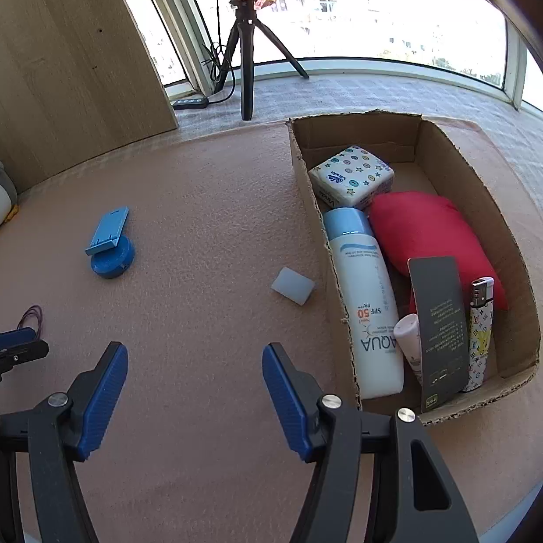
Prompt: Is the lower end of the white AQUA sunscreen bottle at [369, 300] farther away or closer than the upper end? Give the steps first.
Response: Ends: lower [385, 396]; upper [339, 207]
Axis, upper to lower (right, down, forward): [0.12, 0.86, -0.49]
Result: closer

